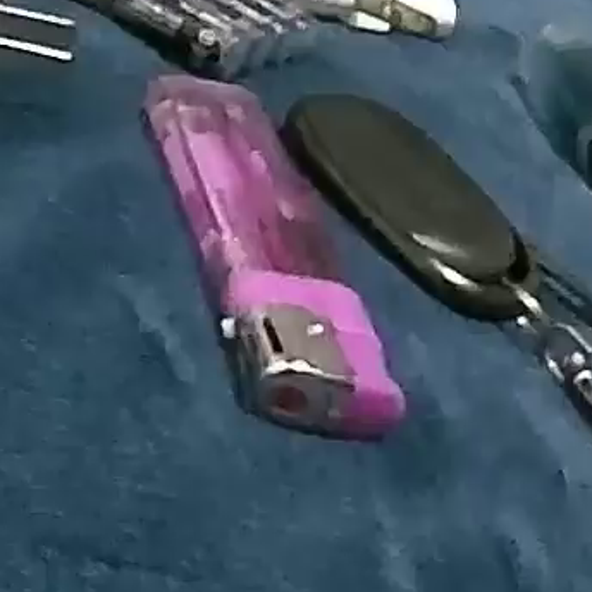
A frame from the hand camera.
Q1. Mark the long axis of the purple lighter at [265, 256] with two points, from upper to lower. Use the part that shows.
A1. [179, 68] and [337, 450]

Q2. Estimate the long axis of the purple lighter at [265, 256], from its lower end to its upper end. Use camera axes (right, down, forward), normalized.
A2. x=-0.24, y=-0.66, z=0.71

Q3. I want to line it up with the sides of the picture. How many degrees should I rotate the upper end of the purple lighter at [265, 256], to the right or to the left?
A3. Turn it right by 22 degrees.

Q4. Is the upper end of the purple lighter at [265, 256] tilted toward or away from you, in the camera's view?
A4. Away.

